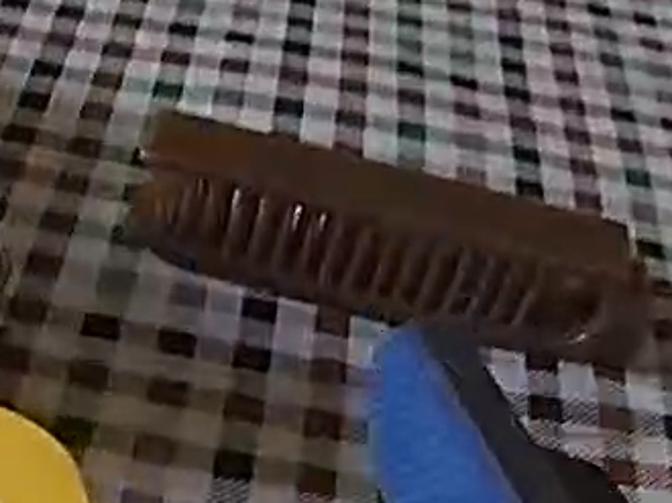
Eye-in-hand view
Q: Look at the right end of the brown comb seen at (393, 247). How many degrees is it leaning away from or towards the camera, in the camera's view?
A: 4° away
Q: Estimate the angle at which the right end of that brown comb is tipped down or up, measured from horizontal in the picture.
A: 14° down
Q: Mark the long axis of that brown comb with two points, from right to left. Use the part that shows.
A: (650, 311) and (135, 178)
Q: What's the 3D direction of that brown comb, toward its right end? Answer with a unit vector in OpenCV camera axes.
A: [0.97, 0.26, 0.03]
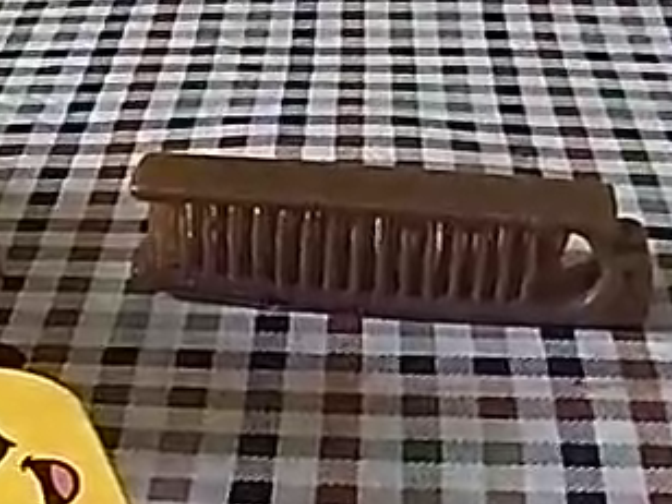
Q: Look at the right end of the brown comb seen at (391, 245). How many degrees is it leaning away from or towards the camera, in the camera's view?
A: 3° towards
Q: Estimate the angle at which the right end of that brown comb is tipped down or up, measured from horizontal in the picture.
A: 6° down
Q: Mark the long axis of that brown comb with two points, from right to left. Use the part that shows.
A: (653, 272) and (127, 220)
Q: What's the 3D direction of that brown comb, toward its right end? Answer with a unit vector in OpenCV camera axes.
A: [0.99, 0.09, -0.09]
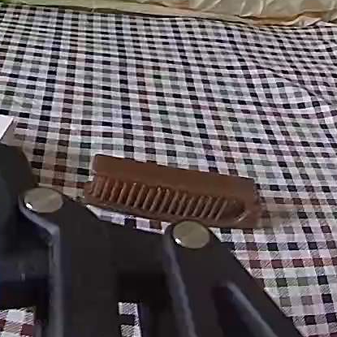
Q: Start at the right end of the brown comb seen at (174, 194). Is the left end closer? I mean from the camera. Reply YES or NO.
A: YES
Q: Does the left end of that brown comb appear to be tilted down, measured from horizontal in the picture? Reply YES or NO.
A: NO
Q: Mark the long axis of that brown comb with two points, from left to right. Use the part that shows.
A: (86, 180) and (261, 205)
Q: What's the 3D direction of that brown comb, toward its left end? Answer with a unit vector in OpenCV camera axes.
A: [-0.97, -0.18, -0.16]
